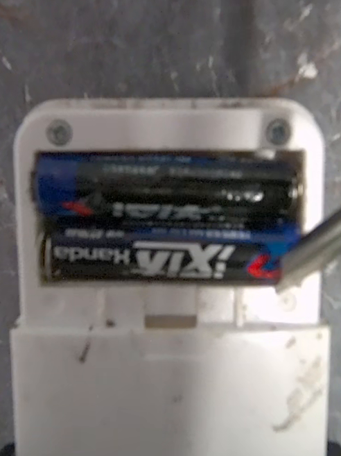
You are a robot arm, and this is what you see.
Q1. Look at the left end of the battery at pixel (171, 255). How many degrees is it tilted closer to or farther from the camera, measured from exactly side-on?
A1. 2 deg farther from the camera.

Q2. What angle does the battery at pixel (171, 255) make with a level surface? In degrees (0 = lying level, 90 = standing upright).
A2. 13 deg.

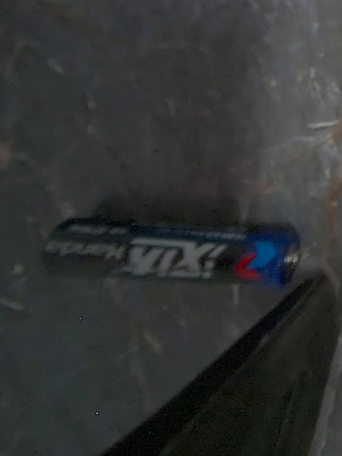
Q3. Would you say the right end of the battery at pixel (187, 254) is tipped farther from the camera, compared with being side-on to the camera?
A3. No.

